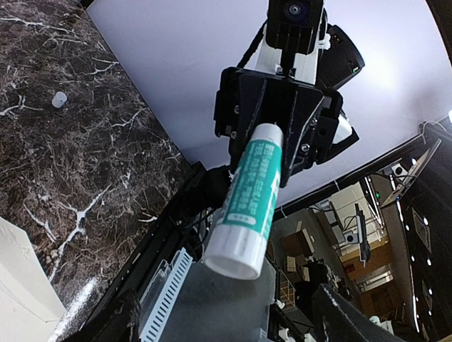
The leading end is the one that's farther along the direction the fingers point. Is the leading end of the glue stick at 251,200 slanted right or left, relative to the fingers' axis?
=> right
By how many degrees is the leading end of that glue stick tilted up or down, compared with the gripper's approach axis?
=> up by 29°
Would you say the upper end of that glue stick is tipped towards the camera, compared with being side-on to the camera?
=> nope
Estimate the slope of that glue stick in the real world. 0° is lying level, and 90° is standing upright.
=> 21°
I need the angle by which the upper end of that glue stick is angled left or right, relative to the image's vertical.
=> right by 14°
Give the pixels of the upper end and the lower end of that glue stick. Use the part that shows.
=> 269,123 and 230,277
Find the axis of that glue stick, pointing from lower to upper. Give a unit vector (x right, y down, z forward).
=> (0.26, -0.77, 0.58)
